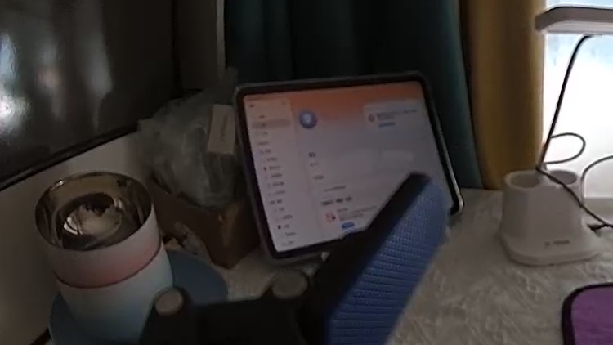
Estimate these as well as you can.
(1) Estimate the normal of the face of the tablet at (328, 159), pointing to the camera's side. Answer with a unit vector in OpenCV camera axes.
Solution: (0.24, -0.15, -0.96)
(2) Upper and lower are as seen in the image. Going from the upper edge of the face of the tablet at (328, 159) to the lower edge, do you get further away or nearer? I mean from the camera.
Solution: nearer
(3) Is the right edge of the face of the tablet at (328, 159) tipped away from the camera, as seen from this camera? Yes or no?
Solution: yes
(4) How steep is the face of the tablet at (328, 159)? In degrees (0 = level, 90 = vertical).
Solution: 64°
